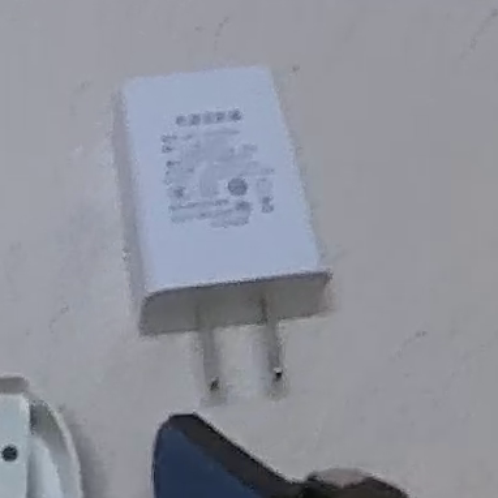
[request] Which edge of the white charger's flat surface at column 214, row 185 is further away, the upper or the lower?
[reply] Upper
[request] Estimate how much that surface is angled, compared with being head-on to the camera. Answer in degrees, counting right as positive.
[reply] 6
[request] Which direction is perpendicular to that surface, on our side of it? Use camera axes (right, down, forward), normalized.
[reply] (0.13, -0.42, -0.90)
